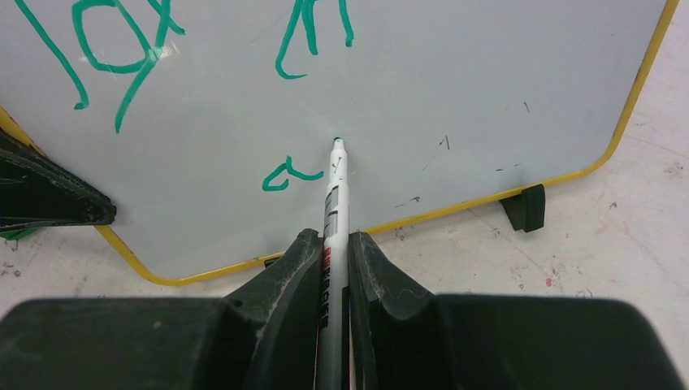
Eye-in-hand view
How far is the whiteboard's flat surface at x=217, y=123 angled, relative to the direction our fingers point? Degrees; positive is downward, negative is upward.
-10
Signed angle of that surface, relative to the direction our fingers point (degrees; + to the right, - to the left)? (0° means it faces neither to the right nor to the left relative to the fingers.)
11
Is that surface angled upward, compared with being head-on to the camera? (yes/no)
No
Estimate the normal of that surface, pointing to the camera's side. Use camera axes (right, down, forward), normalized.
(0.20, 0.63, -0.75)
